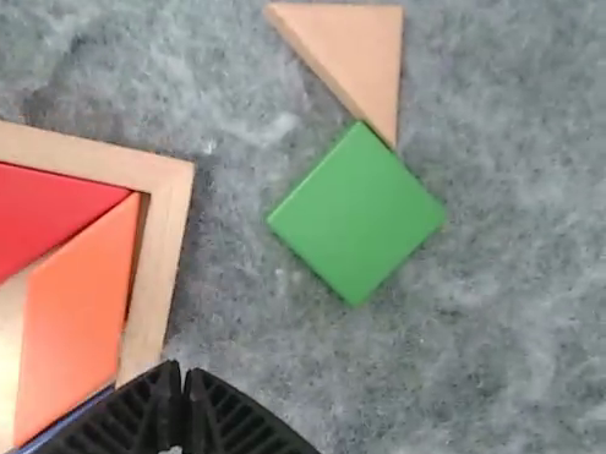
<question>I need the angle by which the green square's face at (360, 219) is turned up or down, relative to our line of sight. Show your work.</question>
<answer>Normal (right, down, forward): (0.21, 0.05, -0.98)
Result: Down by 3 deg</answer>
